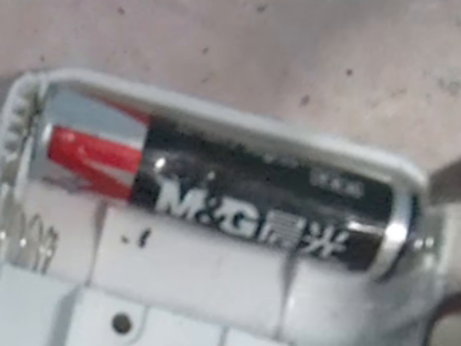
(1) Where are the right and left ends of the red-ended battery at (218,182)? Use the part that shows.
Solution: (409,244) and (36,124)
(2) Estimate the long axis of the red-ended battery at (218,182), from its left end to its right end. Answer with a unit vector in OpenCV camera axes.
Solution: (0.94, 0.30, 0.15)
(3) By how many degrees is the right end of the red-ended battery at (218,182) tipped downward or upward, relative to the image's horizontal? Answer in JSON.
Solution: {"direction": "down", "degrees": 18}
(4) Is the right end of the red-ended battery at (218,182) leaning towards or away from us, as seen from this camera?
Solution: Away.
